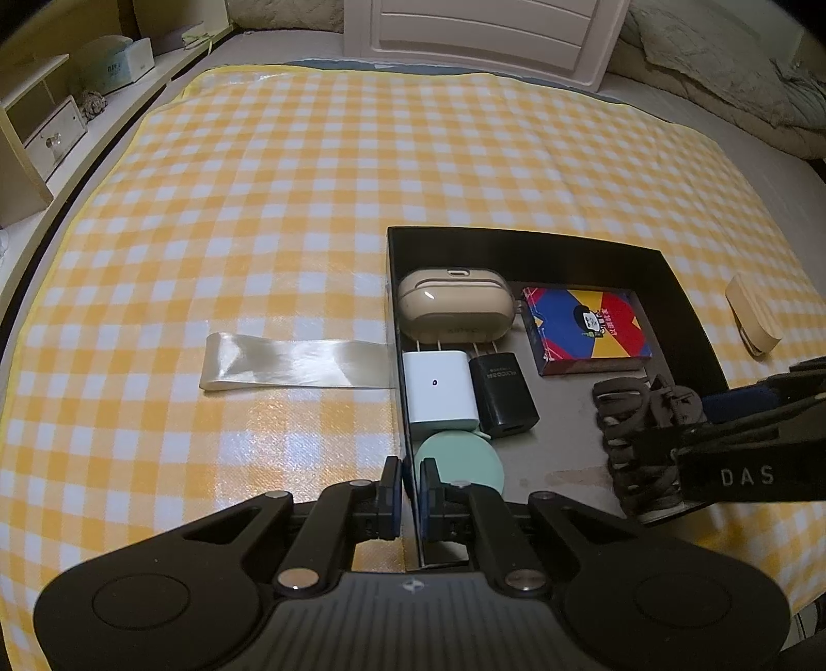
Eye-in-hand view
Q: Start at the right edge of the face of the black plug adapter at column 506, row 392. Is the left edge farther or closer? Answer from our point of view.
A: Closer.
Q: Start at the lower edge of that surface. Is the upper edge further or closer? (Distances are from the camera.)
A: Further.
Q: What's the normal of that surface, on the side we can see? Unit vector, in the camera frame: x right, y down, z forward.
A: [0.15, -0.50, -0.85]
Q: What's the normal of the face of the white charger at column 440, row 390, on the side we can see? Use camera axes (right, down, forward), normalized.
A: [0.09, -0.55, -0.83]
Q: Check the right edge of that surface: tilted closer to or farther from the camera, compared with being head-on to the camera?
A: Farther.
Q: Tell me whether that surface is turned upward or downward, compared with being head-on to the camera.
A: Up.
